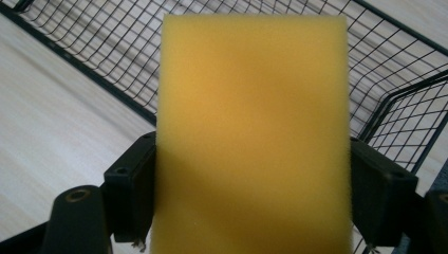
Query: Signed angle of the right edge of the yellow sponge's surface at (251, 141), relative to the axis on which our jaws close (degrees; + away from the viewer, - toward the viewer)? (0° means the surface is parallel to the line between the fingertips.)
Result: -1
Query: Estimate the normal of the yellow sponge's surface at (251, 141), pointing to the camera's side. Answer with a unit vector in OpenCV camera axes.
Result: x=-0.02, y=-0.04, z=-1.00
